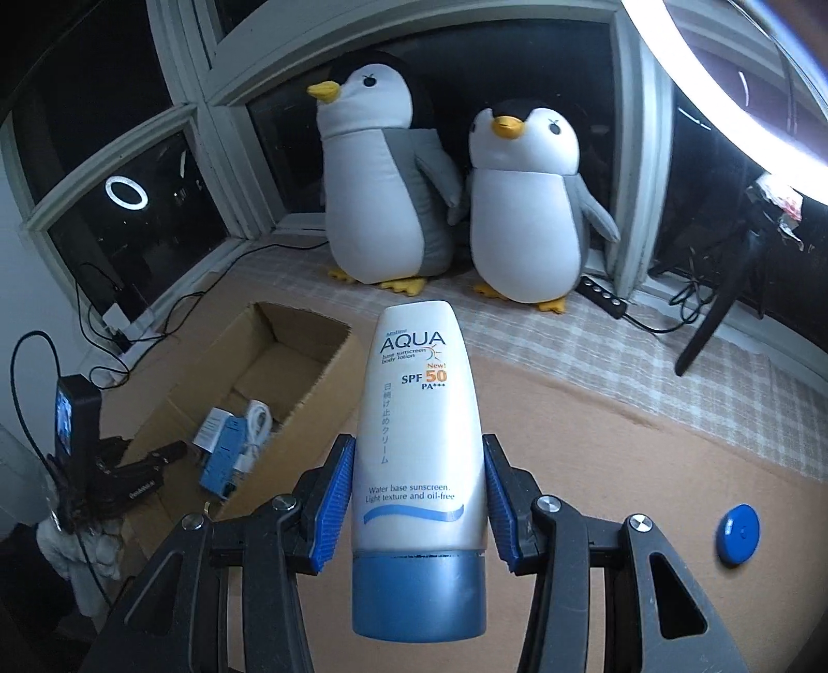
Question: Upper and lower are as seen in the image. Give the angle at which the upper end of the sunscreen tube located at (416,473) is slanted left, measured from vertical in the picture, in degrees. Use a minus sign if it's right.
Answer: -3

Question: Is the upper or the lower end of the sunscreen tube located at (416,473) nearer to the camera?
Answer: lower

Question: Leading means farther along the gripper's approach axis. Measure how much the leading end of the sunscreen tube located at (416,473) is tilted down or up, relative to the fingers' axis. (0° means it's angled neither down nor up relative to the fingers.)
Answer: 38 degrees up

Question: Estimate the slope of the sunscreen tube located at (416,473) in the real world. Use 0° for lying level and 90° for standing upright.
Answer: 3 degrees

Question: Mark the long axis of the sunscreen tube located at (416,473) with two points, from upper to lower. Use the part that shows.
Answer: (424,301) and (408,642)

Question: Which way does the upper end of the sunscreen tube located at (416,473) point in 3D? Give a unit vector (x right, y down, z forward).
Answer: [0.05, -0.75, 0.66]

